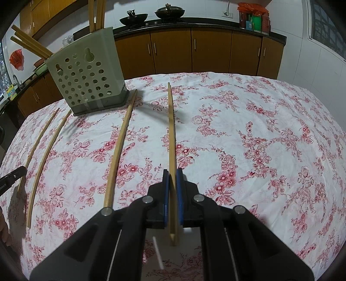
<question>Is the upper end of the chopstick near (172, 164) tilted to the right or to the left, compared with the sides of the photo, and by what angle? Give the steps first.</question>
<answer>Ends: upper (170, 82); lower (174, 245)
Result: 1 degree left.</answer>
